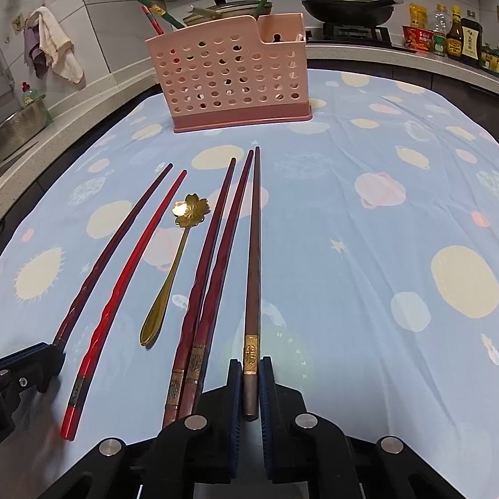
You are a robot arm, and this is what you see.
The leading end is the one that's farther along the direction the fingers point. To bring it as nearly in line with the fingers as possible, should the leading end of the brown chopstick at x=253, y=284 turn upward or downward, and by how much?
Turn it 42 deg downward.
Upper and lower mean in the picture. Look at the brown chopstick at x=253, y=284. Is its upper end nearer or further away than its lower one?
Further away.
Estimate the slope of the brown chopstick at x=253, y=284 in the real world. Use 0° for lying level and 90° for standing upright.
1 deg.
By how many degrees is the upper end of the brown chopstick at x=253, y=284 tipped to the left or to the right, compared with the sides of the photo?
2 deg to the right.
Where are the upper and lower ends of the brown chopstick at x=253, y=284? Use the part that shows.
x=257, y=147 and x=249, y=421
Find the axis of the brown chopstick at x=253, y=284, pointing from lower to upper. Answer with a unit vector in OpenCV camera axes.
x=0.03, y=-0.72, z=0.69
